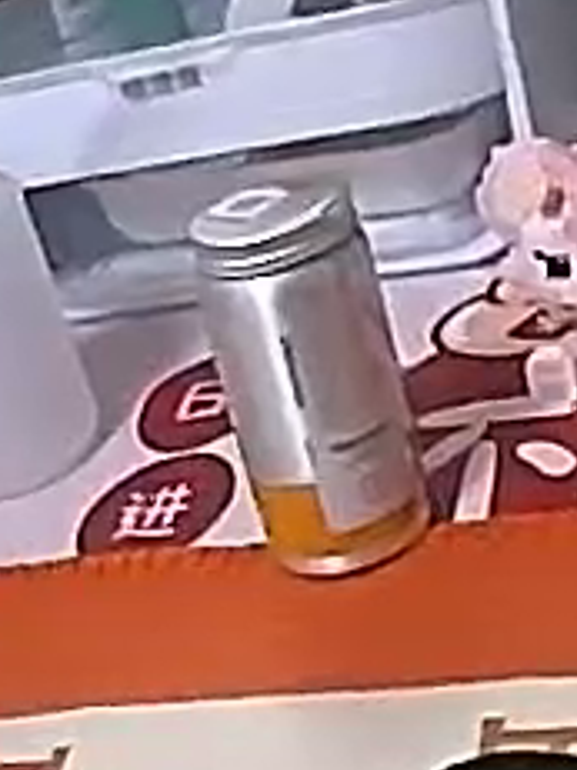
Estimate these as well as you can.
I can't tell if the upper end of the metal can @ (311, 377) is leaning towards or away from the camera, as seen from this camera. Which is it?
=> towards
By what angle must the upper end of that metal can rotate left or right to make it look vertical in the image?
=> turn it 13° right
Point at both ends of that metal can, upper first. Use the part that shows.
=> (266, 183) and (359, 572)
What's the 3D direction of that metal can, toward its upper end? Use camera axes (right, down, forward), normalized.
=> x=-0.24, y=-0.89, z=-0.38
